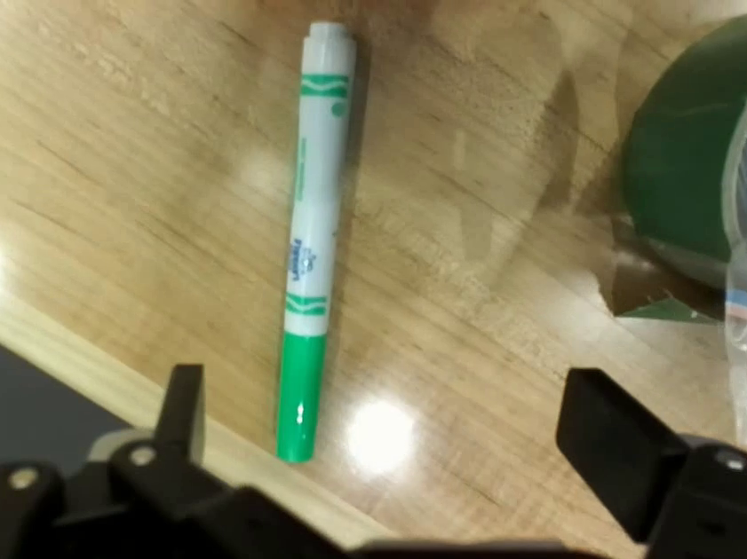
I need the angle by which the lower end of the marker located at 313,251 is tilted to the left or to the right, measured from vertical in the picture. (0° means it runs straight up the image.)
5° to the left

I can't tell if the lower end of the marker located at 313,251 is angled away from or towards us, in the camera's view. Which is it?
Away from us

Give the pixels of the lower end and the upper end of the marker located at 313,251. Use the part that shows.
295,463 and 331,22

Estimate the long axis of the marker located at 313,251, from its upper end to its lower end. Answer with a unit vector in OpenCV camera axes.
x=-0.10, y=0.96, z=0.25

